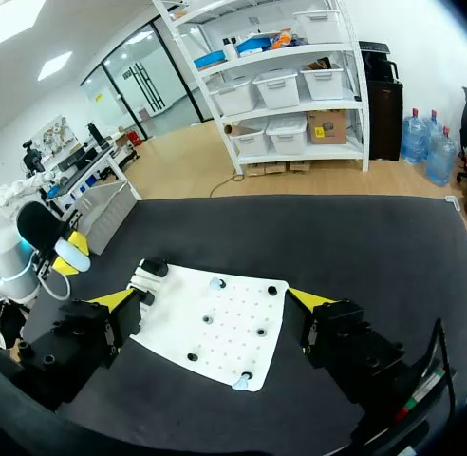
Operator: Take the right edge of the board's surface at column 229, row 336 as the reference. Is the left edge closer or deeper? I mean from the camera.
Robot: deeper
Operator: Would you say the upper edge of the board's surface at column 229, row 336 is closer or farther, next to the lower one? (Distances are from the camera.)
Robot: farther
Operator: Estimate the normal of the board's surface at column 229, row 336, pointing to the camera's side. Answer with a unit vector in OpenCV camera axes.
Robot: x=-0.31, y=-0.63, z=-0.71
